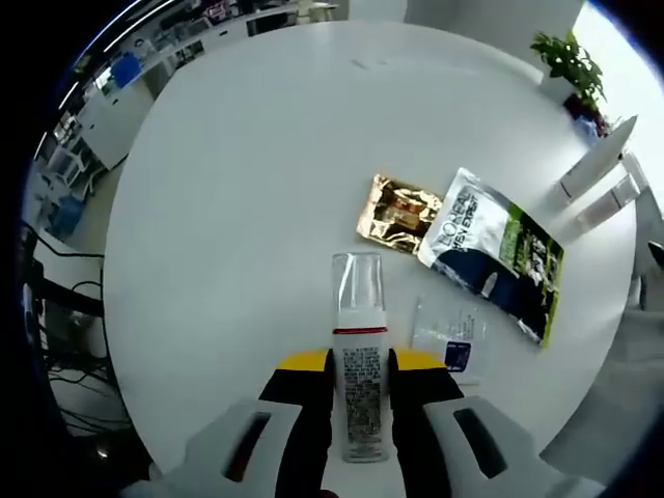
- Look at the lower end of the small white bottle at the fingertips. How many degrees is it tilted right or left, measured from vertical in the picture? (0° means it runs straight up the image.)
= 4° right
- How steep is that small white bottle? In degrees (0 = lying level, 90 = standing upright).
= 2°
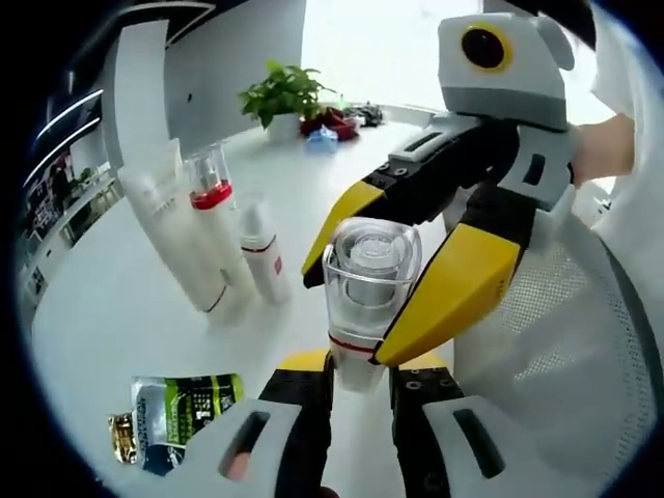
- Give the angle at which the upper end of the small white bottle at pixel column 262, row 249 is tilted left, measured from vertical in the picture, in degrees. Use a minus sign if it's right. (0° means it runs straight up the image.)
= 15
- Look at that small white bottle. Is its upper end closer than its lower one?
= Yes
